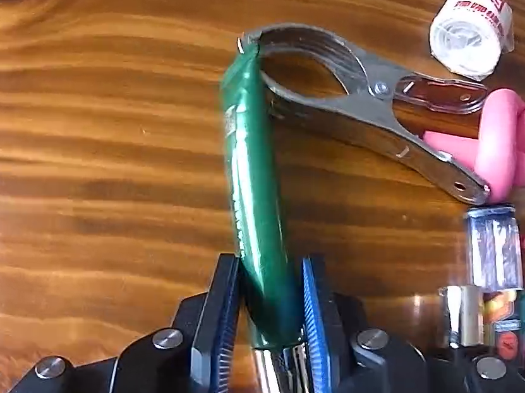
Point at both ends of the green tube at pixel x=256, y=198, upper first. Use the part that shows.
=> x=232, y=48 and x=283, y=348
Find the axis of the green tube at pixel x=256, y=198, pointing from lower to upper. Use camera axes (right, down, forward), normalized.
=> (-0.16, -0.96, 0.21)
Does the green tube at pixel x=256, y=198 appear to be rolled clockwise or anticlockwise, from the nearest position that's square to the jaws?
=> Anticlockwise.
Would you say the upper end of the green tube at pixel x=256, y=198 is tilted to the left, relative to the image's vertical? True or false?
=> True.
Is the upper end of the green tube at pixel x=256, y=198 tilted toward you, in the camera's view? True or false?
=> False.
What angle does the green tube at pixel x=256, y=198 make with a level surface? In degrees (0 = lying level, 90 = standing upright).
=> 4 deg.
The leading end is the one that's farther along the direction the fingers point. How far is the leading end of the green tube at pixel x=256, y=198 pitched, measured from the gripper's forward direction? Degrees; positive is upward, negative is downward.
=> 58
